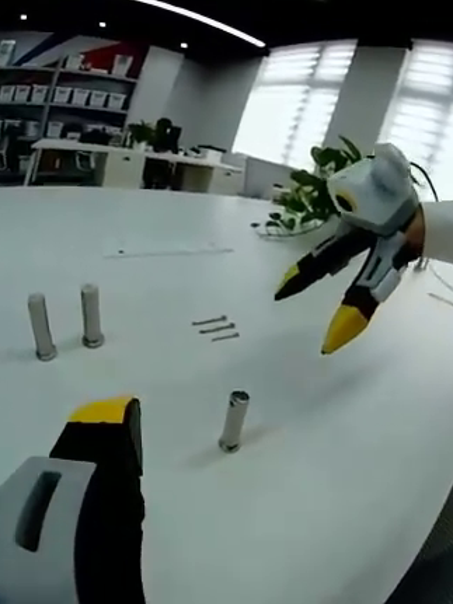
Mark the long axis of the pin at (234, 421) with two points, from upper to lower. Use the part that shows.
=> (241, 390) and (227, 452)
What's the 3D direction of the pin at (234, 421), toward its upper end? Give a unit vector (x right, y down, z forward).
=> [0.17, -0.86, -0.47]
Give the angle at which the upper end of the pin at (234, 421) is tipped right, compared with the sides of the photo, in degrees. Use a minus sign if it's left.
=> 13
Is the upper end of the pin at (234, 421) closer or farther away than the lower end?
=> Closer.
